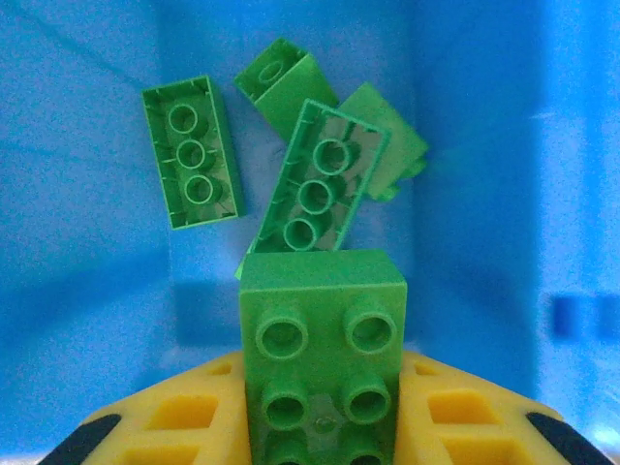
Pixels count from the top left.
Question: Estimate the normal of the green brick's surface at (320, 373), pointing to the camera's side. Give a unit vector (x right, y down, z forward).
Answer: (0.07, 0.23, -0.97)

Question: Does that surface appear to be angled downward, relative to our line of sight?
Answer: Yes

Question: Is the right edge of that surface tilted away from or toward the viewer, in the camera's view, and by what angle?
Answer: 6° away

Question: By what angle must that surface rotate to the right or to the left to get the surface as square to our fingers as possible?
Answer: Turn it 5° left

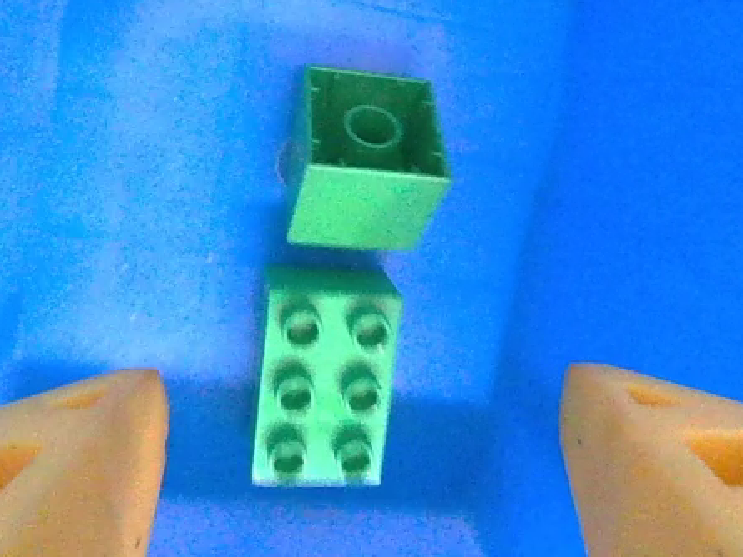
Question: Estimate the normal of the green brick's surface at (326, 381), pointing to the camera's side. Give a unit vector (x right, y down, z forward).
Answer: (0.23, 0.29, -0.93)

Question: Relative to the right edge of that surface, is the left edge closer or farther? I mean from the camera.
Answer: Closer

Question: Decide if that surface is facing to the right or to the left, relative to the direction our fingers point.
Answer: Right

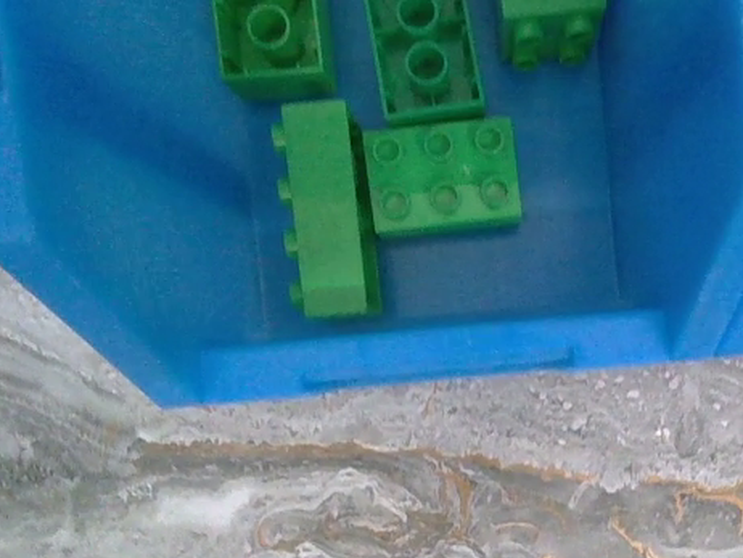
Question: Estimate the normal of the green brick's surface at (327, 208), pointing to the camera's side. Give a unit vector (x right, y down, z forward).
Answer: (-0.20, -0.13, -0.97)

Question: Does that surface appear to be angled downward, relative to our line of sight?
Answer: No

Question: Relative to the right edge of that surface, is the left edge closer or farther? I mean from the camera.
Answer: Farther

